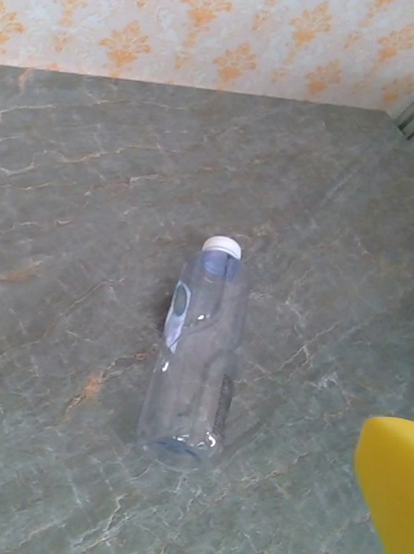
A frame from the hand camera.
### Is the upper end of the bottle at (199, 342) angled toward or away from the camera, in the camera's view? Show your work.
Ends: upper (220, 235); lower (176, 456)
Axis, lower to upper (right, down, forward): x=0.15, y=-0.72, z=0.67
Result: away

